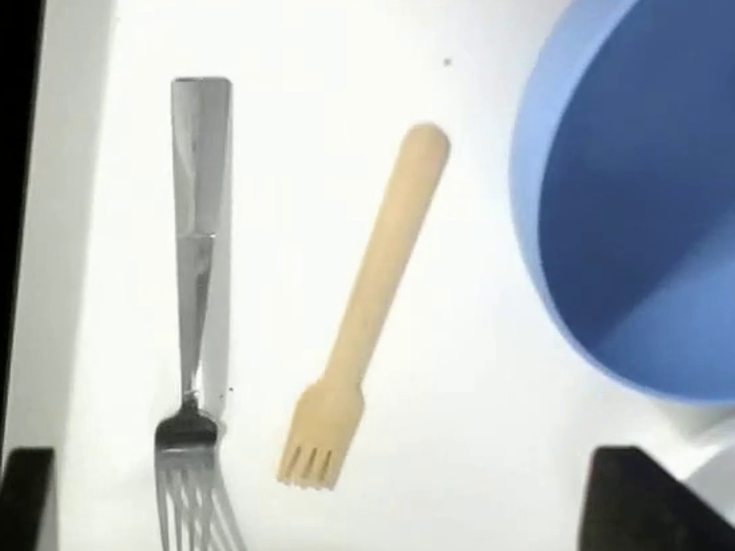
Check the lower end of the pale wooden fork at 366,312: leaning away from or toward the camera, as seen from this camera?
Away from the camera.

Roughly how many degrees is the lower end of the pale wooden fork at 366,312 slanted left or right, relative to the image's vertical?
20 degrees left.

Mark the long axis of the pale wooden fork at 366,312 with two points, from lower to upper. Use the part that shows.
300,490 and 435,124

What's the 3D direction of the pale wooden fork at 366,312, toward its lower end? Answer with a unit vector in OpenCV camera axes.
x=-0.30, y=0.87, z=0.38

